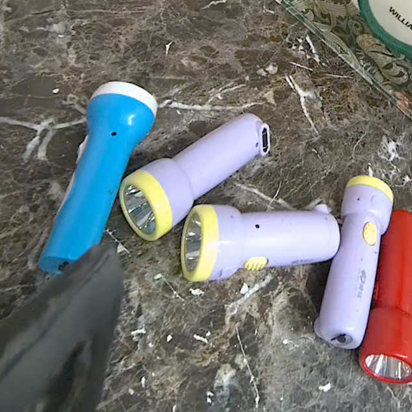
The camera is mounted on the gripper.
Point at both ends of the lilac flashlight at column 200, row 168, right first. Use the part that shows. column 265, row 122 and column 126, row 221
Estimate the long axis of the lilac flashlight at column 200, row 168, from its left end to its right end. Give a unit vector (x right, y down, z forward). (0.68, -0.49, 0.54)
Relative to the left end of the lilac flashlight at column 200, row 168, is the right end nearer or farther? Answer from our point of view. Farther.
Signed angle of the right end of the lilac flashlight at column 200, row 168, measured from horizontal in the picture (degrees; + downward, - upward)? -35
